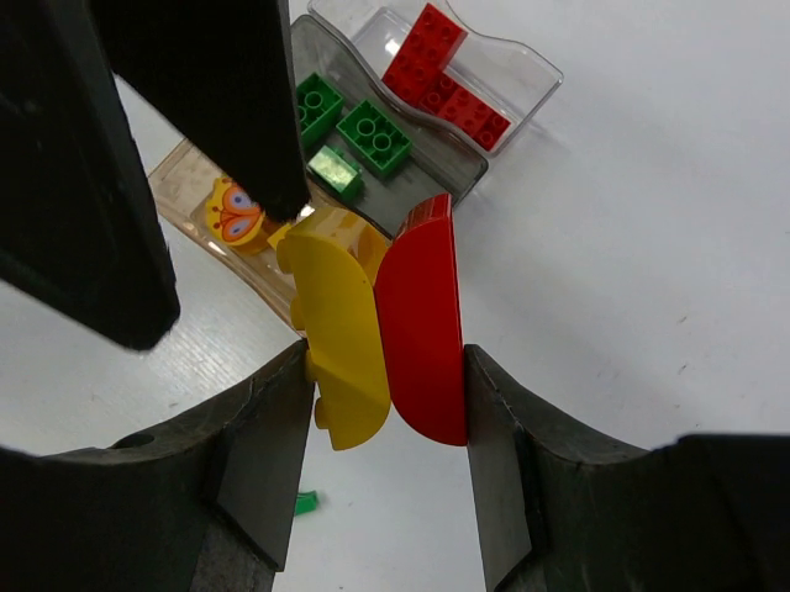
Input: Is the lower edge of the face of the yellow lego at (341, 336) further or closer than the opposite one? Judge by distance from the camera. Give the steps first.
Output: Normal (right, down, forward): (-0.10, 0.36, -0.93)
Result: Further.
